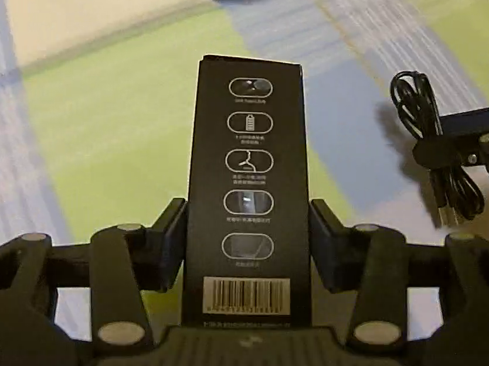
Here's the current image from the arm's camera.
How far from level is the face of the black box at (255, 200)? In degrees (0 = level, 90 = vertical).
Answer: 5°
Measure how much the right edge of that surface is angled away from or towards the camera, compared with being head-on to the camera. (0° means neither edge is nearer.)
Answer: Away by 5°
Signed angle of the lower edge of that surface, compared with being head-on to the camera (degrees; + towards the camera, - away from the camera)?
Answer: 16
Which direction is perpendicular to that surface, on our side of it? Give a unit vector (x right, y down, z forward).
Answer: (0.06, -0.31, -0.95)
